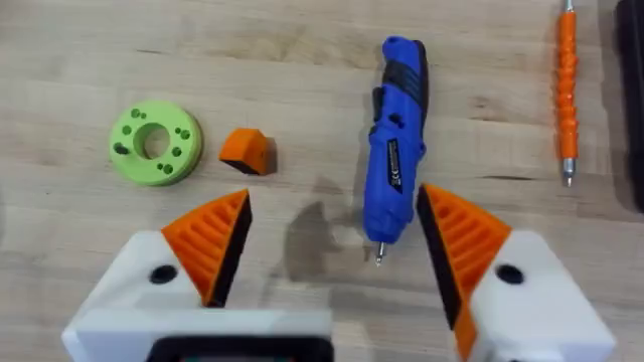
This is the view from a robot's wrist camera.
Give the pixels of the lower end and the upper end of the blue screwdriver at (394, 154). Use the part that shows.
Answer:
(378, 265) and (411, 37)
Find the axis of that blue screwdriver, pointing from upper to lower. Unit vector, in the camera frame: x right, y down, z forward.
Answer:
x=-0.18, y=0.97, z=-0.17
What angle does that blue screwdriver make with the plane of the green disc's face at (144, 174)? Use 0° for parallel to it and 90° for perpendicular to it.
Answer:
3 degrees
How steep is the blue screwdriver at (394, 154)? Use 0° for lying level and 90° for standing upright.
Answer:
3 degrees
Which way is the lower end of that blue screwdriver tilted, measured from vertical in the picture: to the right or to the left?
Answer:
left
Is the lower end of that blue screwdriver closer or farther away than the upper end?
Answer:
closer
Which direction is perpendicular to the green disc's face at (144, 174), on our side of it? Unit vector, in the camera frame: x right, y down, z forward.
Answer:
x=-0.04, y=-0.13, z=-0.99
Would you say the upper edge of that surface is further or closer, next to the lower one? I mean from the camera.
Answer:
further
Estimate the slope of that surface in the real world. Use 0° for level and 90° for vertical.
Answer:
0 degrees
